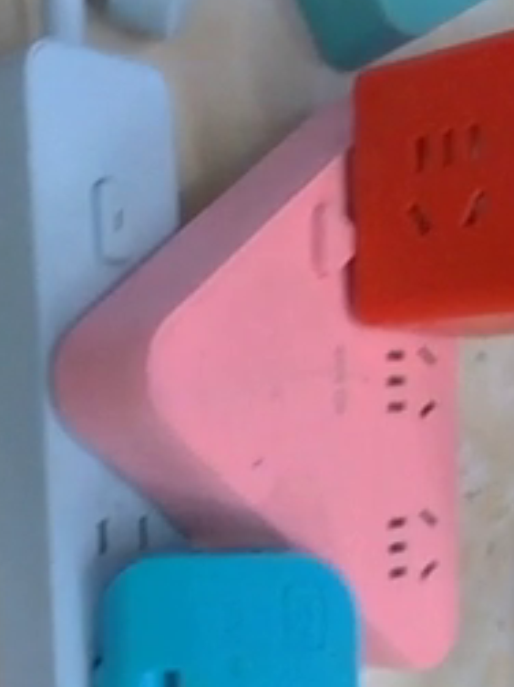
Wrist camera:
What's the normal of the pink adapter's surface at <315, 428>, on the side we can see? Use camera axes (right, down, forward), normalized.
x=0.75, y=-0.07, z=-0.65
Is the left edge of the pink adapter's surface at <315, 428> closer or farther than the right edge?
Closer
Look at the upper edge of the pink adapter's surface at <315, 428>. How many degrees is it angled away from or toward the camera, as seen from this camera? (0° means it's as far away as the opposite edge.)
Away from the camera by 1 degree
